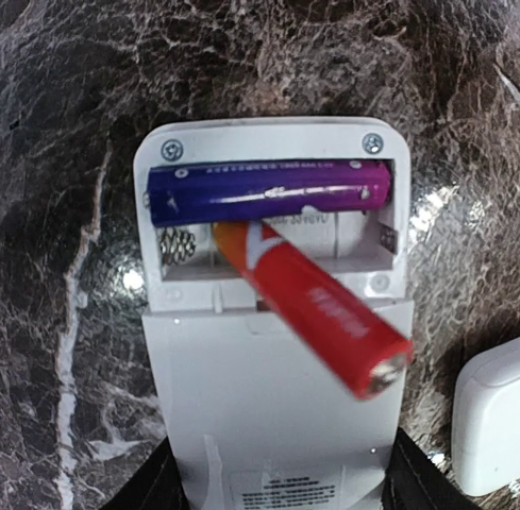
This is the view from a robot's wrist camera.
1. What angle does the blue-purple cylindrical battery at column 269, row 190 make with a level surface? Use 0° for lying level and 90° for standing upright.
3 deg
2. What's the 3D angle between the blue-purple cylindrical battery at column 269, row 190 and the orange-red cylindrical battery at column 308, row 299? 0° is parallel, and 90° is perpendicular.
67 deg
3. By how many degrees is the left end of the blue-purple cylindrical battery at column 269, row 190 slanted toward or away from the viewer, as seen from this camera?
5 deg toward the viewer
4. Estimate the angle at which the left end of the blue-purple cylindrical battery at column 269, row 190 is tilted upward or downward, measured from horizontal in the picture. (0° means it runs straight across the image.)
4 deg downward
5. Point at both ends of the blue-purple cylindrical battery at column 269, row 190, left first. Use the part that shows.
column 148, row 200 and column 391, row 185
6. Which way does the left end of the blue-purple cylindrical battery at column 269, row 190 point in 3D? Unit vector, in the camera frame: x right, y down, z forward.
[-1.00, 0.08, -0.04]
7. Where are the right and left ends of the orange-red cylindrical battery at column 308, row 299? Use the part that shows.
column 394, row 381 and column 223, row 217
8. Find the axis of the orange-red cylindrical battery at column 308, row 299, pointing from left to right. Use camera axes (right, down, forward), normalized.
[0.46, 0.45, -0.77]
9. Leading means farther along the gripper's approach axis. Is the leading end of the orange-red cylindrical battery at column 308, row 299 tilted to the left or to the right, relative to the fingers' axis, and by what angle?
30 deg to the left
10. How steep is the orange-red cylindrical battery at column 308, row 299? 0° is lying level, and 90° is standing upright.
59 deg
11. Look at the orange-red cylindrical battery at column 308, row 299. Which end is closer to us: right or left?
the right end
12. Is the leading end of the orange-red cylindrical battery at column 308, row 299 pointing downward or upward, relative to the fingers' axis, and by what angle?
8 deg upward
